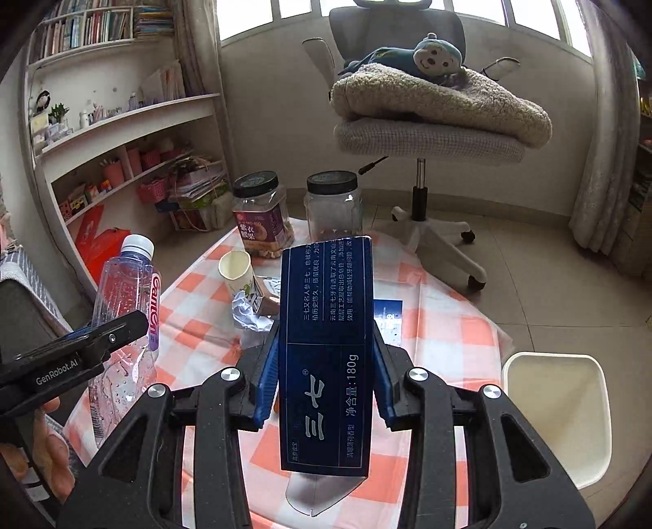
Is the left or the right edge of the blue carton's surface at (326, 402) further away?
the left edge
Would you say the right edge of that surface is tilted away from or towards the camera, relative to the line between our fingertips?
towards the camera
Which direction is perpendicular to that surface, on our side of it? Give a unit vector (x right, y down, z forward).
x=-0.20, y=-0.22, z=-0.95
